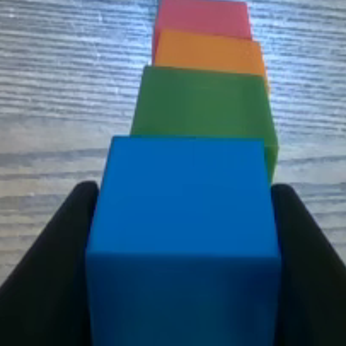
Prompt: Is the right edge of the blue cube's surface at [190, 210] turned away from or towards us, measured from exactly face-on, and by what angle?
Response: 3° away

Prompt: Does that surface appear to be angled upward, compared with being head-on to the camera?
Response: yes

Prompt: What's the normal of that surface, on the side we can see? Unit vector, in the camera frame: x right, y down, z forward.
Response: [0.02, -0.69, -0.72]

